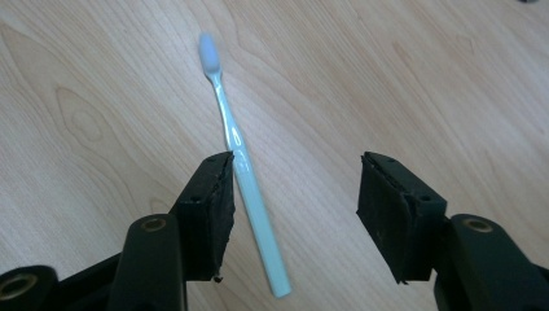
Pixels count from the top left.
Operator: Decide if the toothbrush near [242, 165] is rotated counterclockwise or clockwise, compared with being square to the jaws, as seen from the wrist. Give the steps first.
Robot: Ends: upper [202, 34]; lower [283, 296]
Axis, lower to upper (right, down, forward): [-0.31, -0.95, 0.11]
Fingers: [-0.01, -0.31, 0.95]
Result: Counterclockwise.
